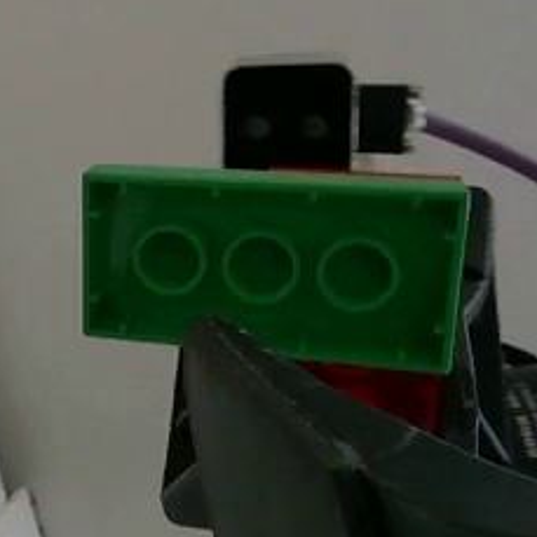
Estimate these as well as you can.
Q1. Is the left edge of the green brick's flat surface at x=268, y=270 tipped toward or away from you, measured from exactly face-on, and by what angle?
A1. 5° away

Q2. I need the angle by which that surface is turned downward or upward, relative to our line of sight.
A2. 17° down

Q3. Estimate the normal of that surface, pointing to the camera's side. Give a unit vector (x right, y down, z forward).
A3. (-0.08, 0.29, -0.95)

